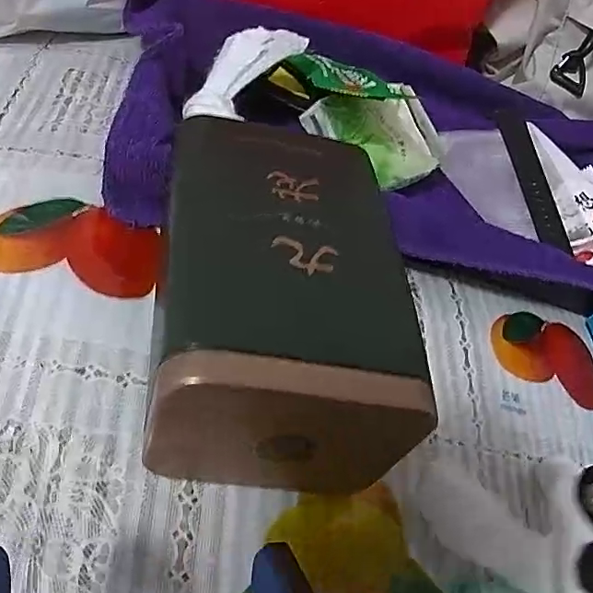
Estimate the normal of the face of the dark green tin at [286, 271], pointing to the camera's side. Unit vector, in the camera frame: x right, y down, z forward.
[0.29, -0.62, -0.73]

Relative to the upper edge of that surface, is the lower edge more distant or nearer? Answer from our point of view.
Nearer

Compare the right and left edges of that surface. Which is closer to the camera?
The left edge

